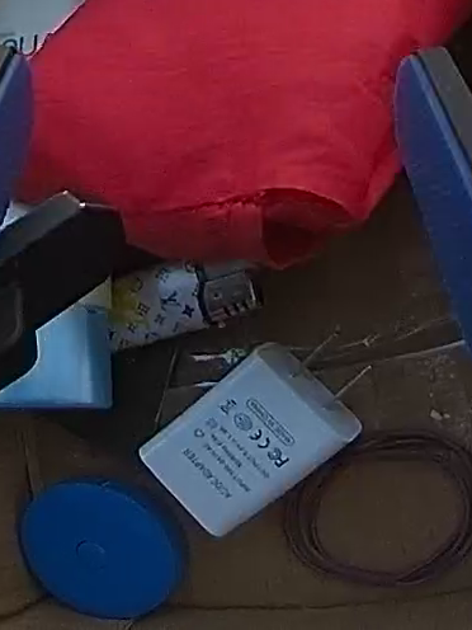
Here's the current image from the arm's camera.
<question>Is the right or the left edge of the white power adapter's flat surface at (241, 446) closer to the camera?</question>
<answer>right</answer>
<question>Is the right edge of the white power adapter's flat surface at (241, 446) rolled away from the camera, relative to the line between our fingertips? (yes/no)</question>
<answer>no</answer>
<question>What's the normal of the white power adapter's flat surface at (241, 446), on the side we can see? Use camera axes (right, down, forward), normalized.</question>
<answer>x=-0.32, y=0.06, z=-0.95</answer>
